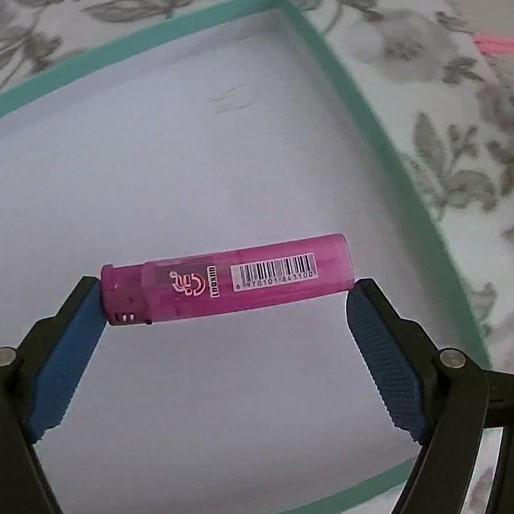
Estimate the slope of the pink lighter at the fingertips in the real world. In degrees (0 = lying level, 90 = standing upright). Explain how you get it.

Ends: right x=352, y=261; left x=101, y=297
Axis, left to right (right, down, forward): (0.99, -0.15, 0.07)
Up: (0.00, -0.17, -0.99)
Result: 3°

